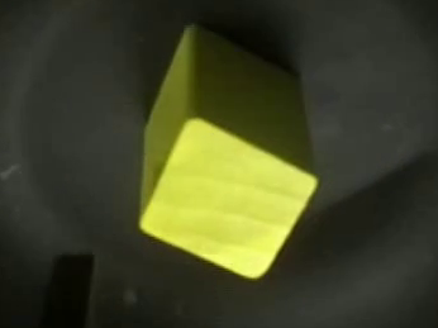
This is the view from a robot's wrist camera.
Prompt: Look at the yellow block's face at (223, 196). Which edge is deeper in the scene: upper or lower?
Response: The lower edge

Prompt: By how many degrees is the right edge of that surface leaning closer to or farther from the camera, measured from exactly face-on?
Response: 3 degrees farther from the camera

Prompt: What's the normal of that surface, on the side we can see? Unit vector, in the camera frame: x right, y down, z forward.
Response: [0.04, 0.55, -0.83]

